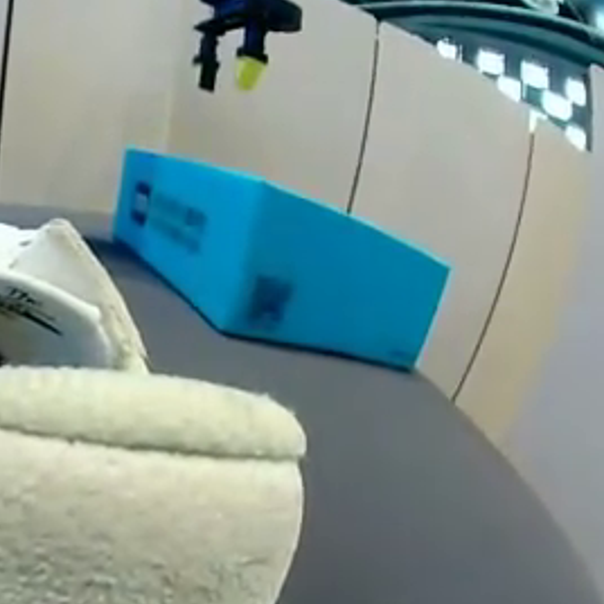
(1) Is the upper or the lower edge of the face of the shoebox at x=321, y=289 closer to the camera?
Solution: the upper edge
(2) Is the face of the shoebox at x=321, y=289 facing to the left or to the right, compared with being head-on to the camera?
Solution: to the right
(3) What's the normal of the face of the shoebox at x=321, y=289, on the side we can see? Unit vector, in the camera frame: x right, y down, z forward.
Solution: x=0.56, y=0.38, z=-0.73
